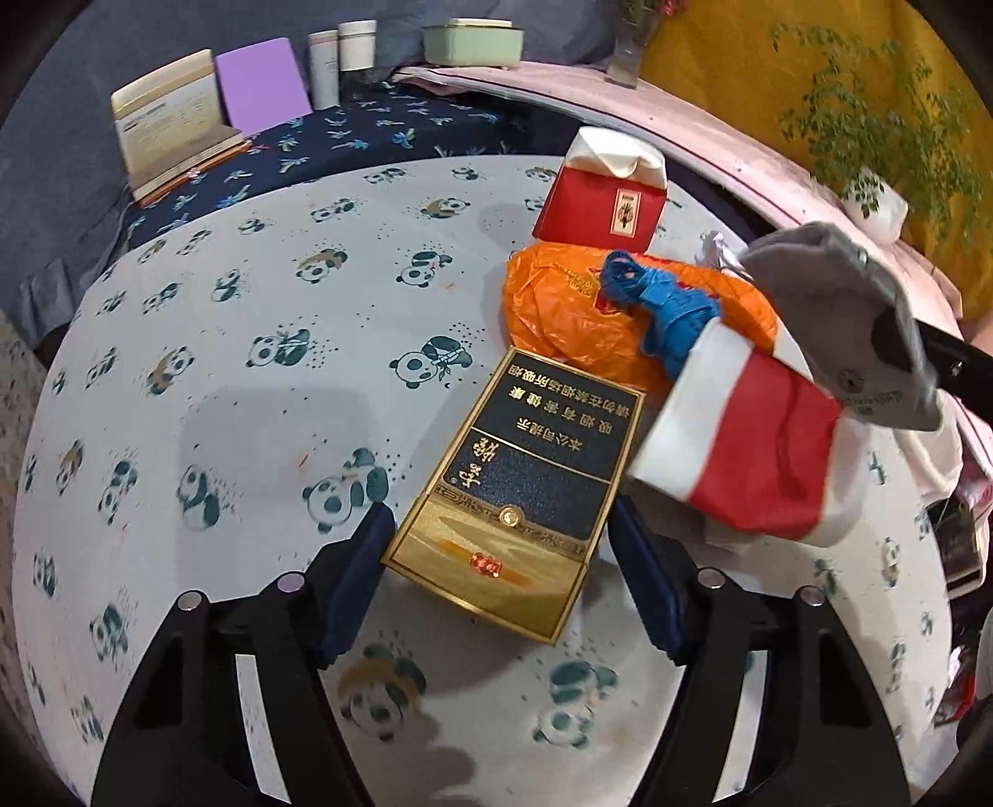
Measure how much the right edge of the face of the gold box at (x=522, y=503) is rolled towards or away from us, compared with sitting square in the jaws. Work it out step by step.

Normal (right, down, forward): x=-0.02, y=-0.54, z=-0.84
Line between the fingertips: x=1.00, y=0.01, z=0.01
Result: 2° towards us

